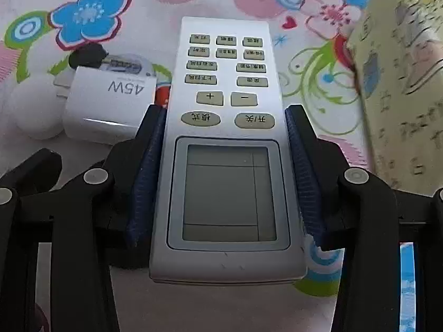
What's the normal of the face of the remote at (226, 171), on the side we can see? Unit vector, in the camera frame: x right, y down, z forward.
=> [0.03, -0.46, -0.89]
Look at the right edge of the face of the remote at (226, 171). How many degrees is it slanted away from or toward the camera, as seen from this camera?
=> 3 deg away
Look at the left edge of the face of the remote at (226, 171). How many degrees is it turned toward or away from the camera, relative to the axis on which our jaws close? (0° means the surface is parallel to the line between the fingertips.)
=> 2 deg toward
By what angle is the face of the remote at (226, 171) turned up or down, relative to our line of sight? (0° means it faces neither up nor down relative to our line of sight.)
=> 27 deg up
